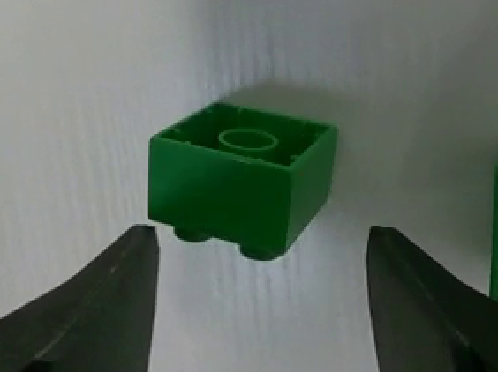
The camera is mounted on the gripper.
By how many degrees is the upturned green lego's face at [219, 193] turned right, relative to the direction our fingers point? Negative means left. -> -24
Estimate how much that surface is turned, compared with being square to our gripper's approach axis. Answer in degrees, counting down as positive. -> -35
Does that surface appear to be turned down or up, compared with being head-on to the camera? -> Down.
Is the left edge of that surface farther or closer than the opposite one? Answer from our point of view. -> Farther.
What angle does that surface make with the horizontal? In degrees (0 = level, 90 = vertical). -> 1°.
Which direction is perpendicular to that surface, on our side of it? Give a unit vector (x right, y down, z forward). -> [-0.37, 0.29, -0.88]
